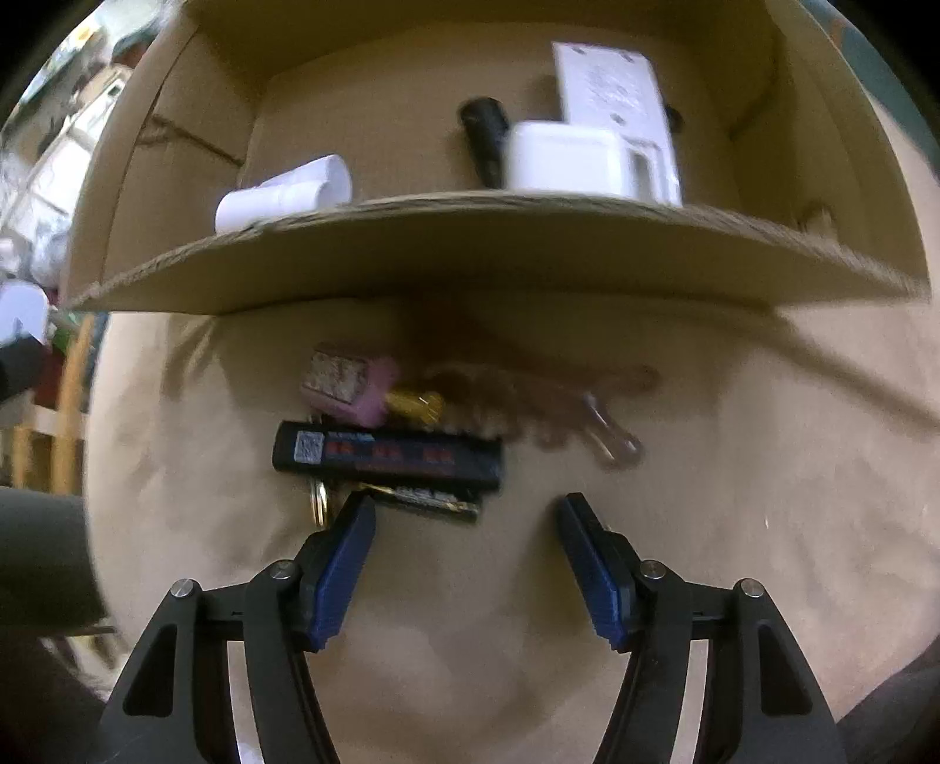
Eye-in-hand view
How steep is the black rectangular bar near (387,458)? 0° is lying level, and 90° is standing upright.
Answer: 6°.
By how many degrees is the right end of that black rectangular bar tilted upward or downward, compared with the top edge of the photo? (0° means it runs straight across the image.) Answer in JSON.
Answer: {"direction": "down", "degrees": 5}
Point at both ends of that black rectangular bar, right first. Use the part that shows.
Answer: (502,467) and (273,445)
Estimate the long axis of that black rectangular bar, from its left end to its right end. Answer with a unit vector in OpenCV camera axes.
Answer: x=1.00, y=0.06, z=-0.05
